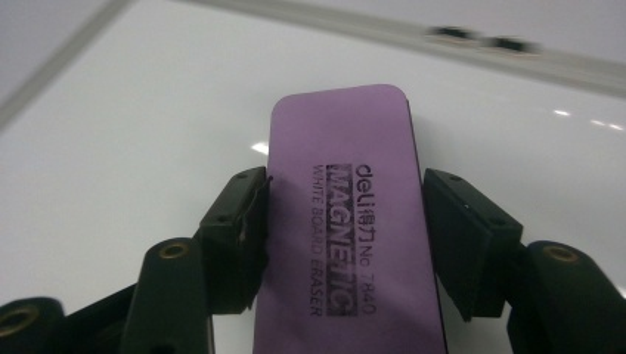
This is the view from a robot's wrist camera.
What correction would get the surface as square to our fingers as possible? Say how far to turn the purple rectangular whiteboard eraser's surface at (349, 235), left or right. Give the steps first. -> Normal (right, down, forward): (-0.16, -0.39, -0.91)
Fingers: (-0.01, -0.31, 0.95)
Result: turn it 13 degrees right
